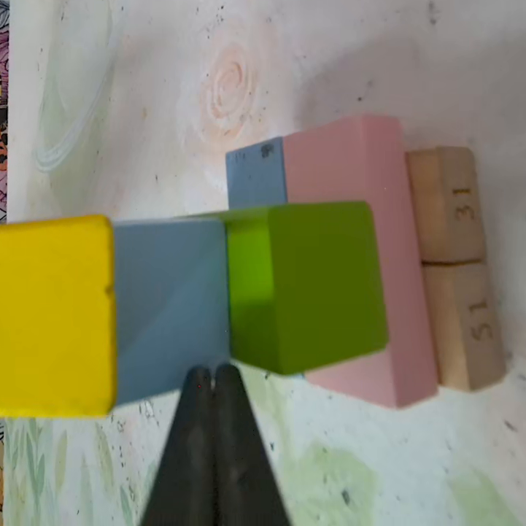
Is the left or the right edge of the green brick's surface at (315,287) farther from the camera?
right
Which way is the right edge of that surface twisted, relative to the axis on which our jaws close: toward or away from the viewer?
away
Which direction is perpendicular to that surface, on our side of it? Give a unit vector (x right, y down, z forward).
(0.60, 0.02, -0.80)
